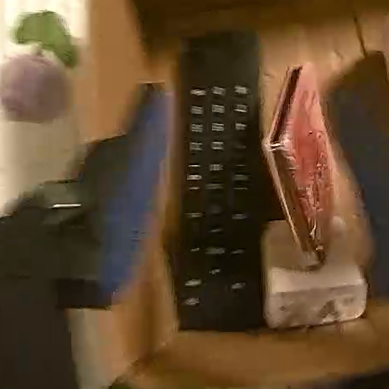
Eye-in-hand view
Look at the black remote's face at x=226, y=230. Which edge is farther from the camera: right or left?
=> Left.
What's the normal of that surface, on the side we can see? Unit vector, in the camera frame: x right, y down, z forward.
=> [-0.23, -0.05, -0.97]
